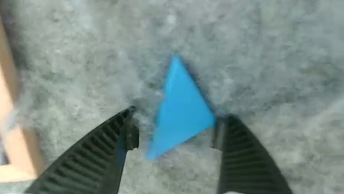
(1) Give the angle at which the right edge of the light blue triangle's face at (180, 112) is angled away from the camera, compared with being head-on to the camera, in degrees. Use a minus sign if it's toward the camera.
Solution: 7
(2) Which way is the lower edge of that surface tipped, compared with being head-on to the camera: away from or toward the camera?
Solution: away from the camera
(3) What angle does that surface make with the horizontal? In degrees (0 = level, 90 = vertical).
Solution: 3 degrees
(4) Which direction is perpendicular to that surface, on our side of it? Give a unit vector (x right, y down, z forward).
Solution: [0.07, 0.48, -0.88]
